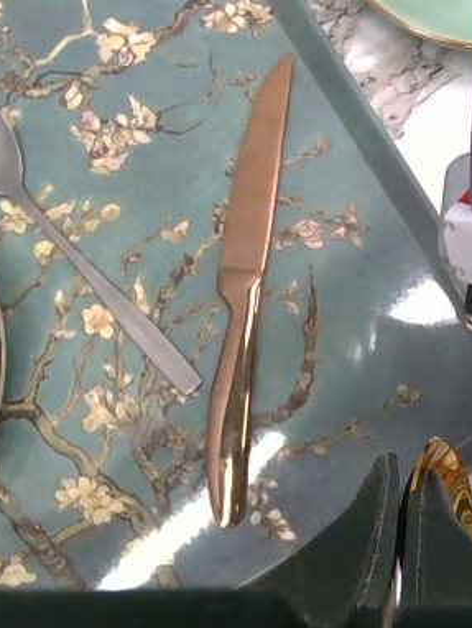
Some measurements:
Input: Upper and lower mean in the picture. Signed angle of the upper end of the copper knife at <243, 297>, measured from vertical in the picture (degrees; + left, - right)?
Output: -6
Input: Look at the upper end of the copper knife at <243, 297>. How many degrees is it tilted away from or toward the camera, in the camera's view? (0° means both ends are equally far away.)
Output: away by 16°
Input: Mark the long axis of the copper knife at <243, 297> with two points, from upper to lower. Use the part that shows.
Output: <270, 50> and <220, 526>
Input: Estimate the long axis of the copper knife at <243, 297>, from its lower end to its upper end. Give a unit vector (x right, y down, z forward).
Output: (0.11, -0.97, 0.21)
